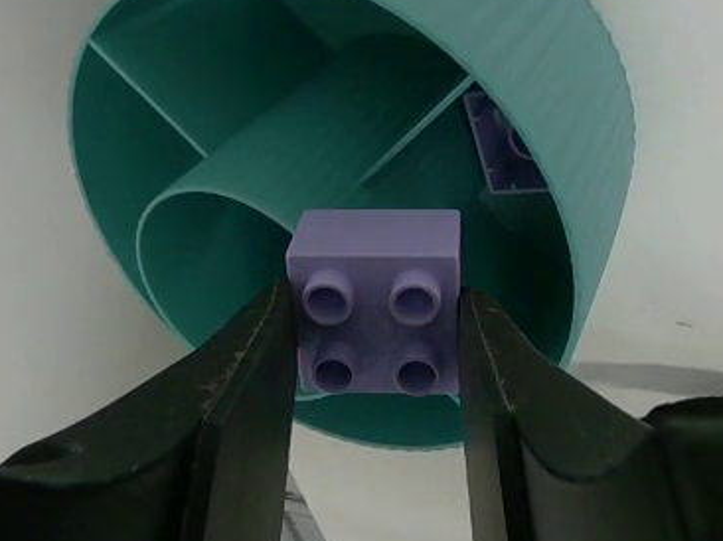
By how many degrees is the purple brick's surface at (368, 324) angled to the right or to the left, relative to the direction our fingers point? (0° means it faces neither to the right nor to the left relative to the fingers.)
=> 4° to the left
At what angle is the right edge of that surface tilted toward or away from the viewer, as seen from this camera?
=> 7° toward the viewer
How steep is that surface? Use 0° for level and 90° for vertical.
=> 23°
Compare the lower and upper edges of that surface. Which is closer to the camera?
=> the upper edge
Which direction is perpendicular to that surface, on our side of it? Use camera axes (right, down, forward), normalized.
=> [-0.11, 0.47, -0.88]
